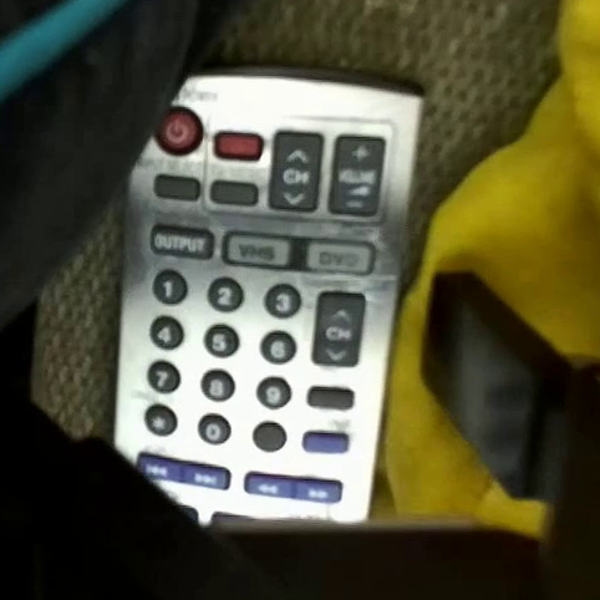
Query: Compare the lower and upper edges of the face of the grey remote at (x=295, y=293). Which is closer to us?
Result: upper
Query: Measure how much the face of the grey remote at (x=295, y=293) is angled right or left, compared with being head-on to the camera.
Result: 2 degrees left
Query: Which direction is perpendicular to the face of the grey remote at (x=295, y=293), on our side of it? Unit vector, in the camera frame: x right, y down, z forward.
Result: x=-0.03, y=0.30, z=-0.95
